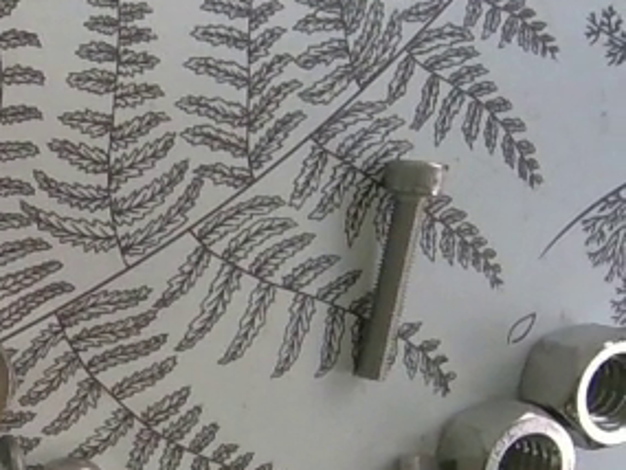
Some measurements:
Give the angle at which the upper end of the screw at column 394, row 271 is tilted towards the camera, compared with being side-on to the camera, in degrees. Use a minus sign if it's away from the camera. 3
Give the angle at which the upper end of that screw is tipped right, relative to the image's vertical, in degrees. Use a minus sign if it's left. 13
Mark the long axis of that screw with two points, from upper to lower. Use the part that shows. column 420, row 161 and column 369, row 378
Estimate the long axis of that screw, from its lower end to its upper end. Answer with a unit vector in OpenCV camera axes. x=0.18, y=-0.98, z=-0.03
